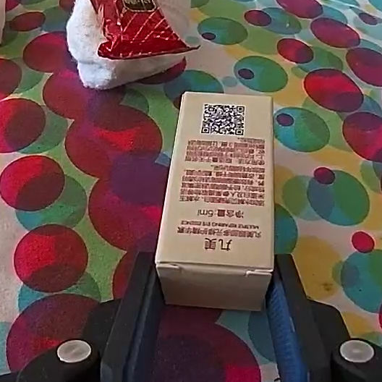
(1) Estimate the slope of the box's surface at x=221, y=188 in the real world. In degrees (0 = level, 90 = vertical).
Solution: 8°
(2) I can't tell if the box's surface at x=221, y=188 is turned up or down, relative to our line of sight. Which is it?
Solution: Up
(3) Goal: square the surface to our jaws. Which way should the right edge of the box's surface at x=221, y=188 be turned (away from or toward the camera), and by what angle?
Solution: 0°
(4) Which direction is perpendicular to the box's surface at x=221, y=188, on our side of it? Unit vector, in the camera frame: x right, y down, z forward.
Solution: (-0.04, -0.54, -0.84)
